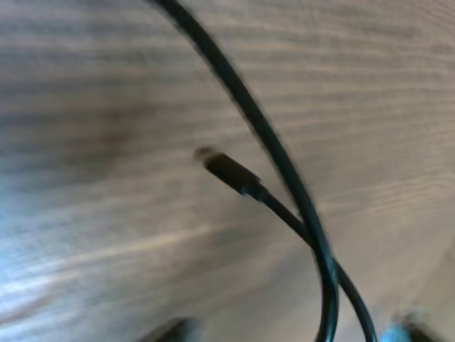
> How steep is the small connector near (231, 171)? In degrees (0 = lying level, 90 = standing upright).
5 degrees.
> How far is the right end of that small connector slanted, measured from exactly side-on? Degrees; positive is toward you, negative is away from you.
-44
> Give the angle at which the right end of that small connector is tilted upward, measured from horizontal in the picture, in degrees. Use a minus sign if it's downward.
-33
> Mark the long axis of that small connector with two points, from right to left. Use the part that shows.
(264, 193) and (197, 149)
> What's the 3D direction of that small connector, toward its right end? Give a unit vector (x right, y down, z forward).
[0.61, 0.40, 0.69]
